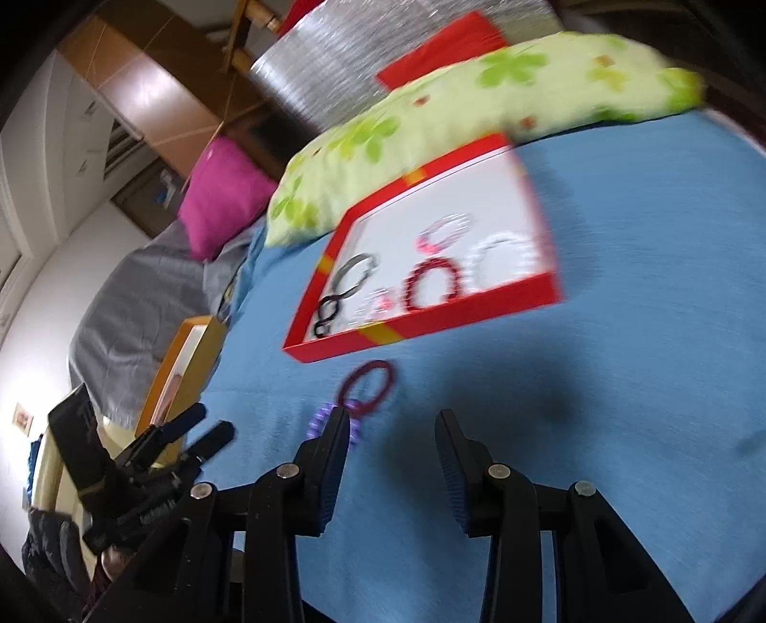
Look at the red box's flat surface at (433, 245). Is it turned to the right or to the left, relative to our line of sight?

To the left

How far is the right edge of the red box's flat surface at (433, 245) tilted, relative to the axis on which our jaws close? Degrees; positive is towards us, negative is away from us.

36

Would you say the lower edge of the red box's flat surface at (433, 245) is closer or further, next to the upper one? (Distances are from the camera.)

Closer

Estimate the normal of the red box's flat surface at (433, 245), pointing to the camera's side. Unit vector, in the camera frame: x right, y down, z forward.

[-0.59, -0.57, -0.57]

